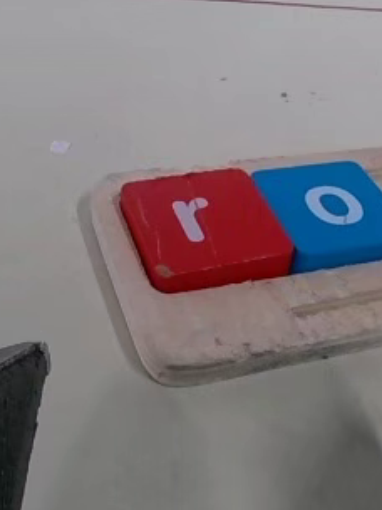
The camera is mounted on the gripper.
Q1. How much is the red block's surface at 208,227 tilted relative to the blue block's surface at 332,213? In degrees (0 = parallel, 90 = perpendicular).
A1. 1 degree

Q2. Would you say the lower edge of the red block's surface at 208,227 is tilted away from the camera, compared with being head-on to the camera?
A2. nope

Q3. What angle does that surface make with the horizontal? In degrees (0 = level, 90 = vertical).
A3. 1 degree

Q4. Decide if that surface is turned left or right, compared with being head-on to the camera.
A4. right

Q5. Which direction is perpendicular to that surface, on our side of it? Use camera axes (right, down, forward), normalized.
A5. [0.10, -0.71, -0.70]

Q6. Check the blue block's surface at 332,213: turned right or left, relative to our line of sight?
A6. right

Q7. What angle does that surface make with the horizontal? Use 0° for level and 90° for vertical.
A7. 2 degrees

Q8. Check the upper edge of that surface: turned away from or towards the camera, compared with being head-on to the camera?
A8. away from the camera

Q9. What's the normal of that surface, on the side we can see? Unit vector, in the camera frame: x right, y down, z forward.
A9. [0.12, -0.70, -0.70]

